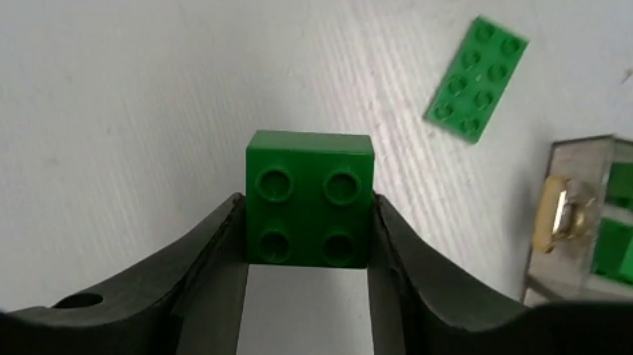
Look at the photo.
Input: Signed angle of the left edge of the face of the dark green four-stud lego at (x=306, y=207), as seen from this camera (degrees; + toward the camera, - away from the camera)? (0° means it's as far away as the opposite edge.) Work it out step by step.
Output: Normal (right, down, forward): x=-0.07, y=0.26, z=-0.96
Result: -5
